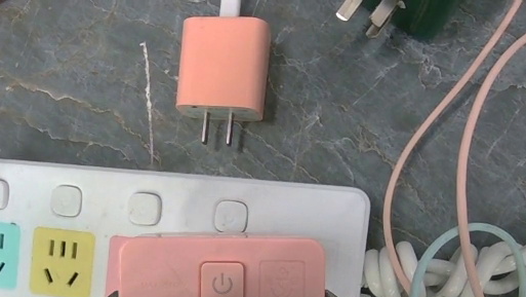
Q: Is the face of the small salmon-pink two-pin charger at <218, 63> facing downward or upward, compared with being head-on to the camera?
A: up
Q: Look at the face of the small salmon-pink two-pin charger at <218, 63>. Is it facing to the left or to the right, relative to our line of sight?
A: left
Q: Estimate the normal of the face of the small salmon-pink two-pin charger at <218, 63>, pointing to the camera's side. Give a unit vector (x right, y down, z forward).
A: (-0.13, -0.18, -0.98)
